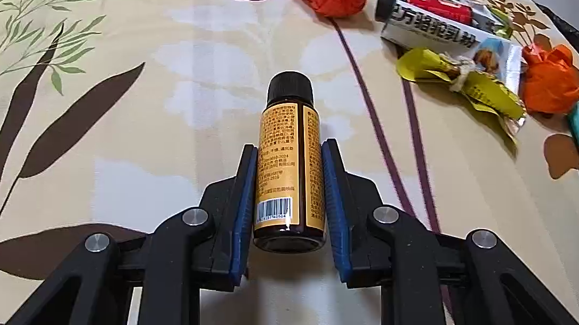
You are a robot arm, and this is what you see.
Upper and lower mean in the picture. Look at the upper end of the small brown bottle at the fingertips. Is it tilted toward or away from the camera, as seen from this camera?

Away from the camera.

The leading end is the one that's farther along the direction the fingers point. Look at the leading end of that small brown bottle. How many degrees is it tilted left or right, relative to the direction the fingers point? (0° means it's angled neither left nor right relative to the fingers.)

1° right.

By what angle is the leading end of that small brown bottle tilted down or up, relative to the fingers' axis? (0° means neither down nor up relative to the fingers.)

29° up.

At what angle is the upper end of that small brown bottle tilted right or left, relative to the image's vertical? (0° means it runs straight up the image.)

0°.

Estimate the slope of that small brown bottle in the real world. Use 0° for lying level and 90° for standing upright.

0°.

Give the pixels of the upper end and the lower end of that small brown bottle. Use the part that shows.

[289, 71] and [288, 253]

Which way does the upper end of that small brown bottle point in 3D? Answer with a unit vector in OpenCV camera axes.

x=0.01, y=-0.87, z=0.49

